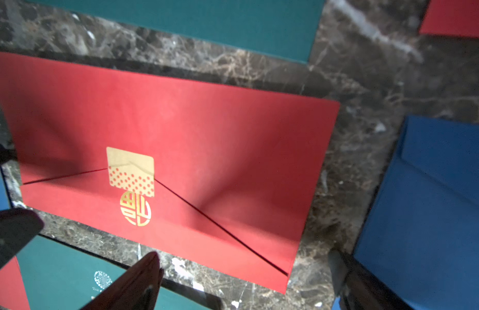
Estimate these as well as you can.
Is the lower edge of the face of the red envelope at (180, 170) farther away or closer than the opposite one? Farther away.
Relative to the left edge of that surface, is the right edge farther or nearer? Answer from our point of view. Nearer.
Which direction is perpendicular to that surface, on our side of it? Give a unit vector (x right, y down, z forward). [-0.27, 0.26, -0.93]
